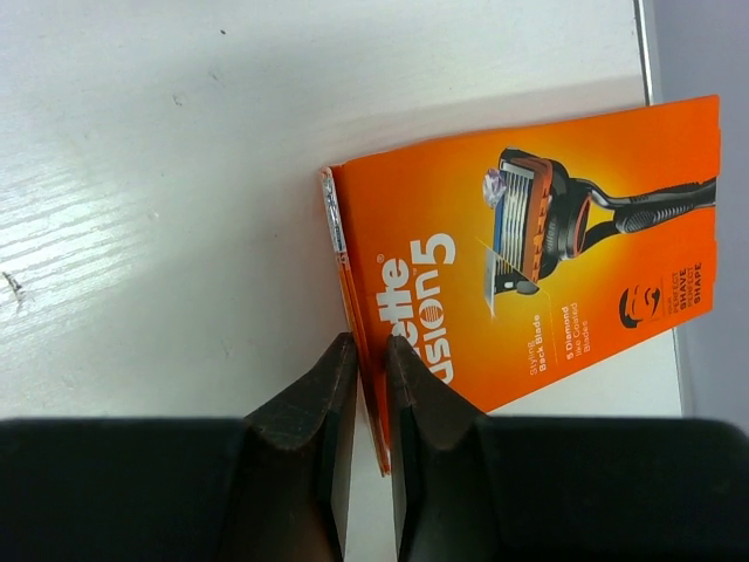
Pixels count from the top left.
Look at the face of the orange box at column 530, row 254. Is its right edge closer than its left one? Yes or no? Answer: No.
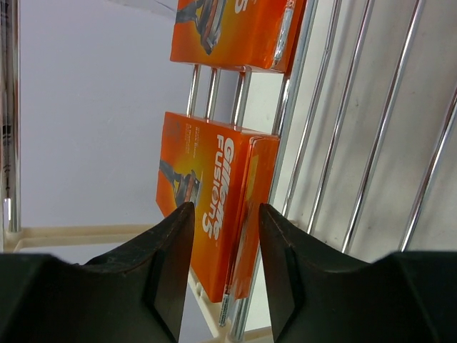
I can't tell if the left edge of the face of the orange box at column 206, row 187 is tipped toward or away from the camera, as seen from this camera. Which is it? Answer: Away.
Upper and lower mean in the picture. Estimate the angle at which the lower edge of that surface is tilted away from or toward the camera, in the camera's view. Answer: 4 degrees toward.
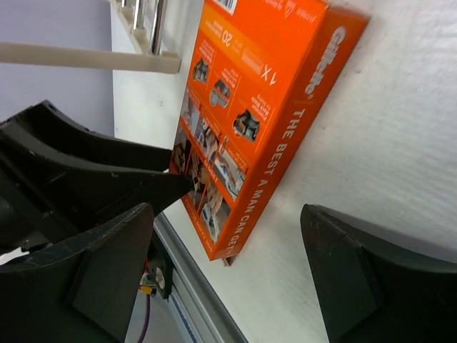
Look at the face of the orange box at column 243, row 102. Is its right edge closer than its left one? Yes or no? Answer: Yes.
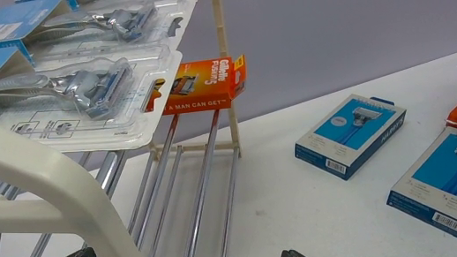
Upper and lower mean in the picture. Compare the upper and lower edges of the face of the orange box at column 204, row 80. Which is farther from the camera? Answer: Upper.
